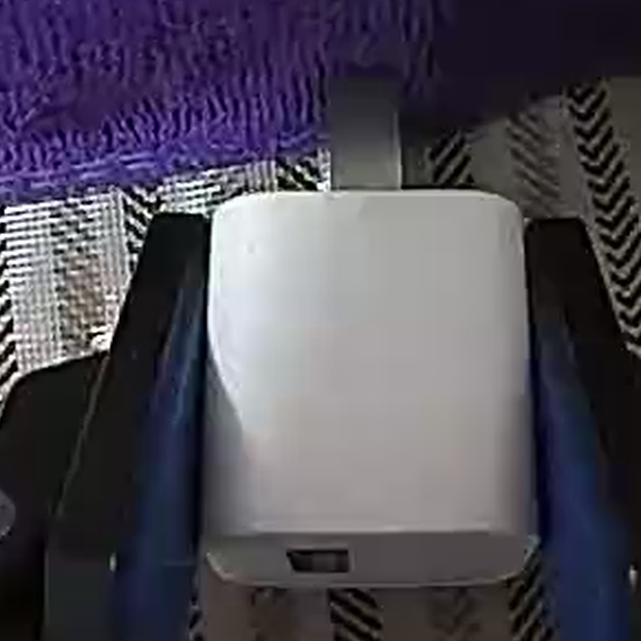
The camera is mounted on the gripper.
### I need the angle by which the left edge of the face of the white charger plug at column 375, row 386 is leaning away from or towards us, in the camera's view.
0°

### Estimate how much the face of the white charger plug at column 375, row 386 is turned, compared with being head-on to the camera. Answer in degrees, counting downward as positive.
-11

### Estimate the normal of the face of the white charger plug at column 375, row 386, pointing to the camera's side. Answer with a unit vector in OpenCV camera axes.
[-0.03, -0.23, -0.97]

